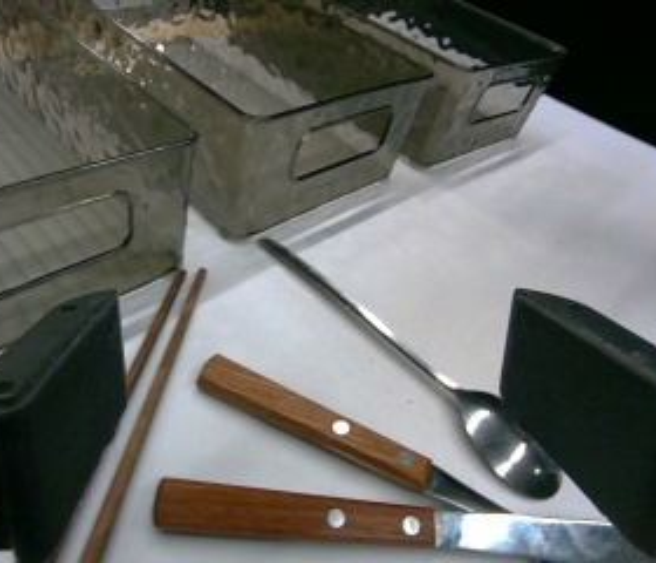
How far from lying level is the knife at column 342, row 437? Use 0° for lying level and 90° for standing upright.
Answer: 1 degree.
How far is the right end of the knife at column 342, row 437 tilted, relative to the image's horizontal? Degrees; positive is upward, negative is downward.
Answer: -26
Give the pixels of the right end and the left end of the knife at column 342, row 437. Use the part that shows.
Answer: column 503, row 515 and column 203, row 368
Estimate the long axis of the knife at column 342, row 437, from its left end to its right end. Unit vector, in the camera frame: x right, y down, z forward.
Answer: x=0.91, y=0.40, z=-0.09
